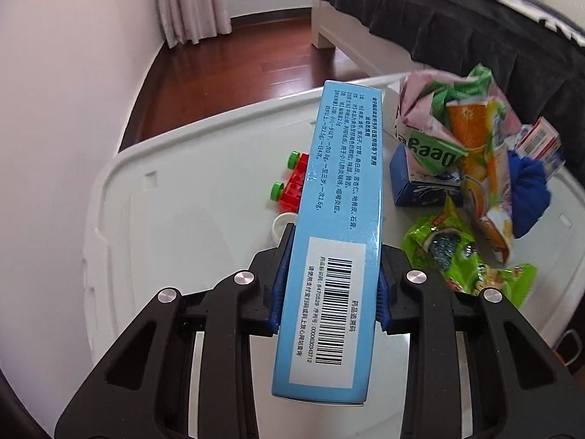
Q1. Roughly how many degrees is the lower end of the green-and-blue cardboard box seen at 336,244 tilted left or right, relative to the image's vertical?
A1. left by 6 degrees

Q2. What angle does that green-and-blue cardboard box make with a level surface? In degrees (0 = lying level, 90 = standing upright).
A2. 8 degrees

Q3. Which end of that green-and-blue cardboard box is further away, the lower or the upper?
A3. upper

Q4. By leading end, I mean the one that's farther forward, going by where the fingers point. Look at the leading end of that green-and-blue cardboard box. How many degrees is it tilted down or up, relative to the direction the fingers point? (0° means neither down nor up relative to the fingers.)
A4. up by 42 degrees

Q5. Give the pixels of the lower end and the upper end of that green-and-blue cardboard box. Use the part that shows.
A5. 318,402 and 351,82

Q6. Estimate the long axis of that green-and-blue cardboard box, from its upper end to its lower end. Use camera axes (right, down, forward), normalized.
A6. x=-0.17, y=0.92, z=-0.35

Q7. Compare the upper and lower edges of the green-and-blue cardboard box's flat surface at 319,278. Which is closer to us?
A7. lower

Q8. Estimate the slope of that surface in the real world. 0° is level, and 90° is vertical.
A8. 8 degrees

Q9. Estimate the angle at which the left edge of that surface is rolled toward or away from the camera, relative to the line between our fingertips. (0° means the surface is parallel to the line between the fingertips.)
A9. toward by 2 degrees

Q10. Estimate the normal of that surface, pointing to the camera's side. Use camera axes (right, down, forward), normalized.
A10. x=-0.09, y=-0.37, z=-0.92

